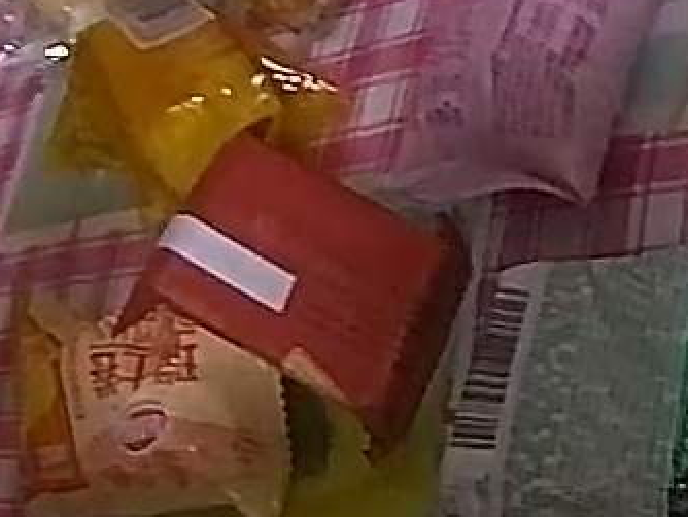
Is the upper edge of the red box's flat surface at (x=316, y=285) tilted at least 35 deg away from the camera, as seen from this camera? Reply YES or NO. NO
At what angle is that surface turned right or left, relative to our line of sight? Left by 15 deg.
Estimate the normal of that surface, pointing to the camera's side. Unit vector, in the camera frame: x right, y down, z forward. [-0.22, -0.24, -0.95]
